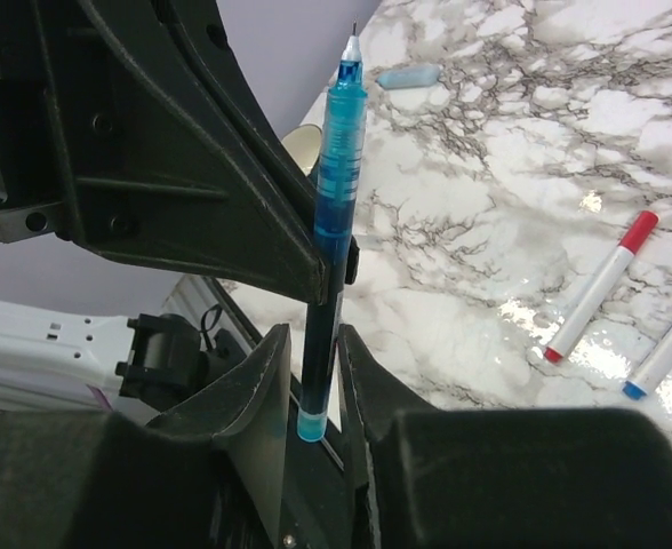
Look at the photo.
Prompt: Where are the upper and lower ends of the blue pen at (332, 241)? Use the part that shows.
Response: (355, 26) and (311, 441)

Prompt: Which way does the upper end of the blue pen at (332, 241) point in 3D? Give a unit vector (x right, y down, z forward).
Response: x=0.10, y=-0.87, z=-0.48

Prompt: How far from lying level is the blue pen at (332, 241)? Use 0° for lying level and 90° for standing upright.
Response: 37°.

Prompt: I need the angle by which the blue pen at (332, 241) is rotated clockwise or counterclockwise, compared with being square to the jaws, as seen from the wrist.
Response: 6° CW.

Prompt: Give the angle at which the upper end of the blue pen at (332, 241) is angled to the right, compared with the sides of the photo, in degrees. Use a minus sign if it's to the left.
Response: 6

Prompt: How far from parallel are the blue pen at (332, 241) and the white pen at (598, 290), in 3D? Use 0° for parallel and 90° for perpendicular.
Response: 38°.

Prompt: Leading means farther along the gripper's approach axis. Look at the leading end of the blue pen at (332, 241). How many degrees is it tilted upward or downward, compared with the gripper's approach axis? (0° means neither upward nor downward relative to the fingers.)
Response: 70° up.

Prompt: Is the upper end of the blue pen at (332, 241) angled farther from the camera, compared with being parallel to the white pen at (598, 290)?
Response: No.

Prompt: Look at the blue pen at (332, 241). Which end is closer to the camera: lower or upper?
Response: Upper.

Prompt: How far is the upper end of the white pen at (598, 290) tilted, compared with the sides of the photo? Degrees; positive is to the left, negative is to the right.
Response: -34

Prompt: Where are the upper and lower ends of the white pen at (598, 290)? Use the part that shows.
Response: (650, 212) and (549, 361)

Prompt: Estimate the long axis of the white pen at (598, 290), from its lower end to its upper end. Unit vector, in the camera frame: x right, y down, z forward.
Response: x=0.55, y=-0.83, z=-0.03

